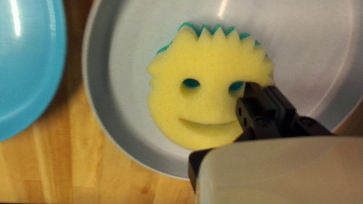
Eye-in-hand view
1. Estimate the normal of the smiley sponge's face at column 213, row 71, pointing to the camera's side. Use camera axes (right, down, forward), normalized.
[0.01, 0.42, -0.91]
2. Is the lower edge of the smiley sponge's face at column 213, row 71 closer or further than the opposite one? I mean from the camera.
Further
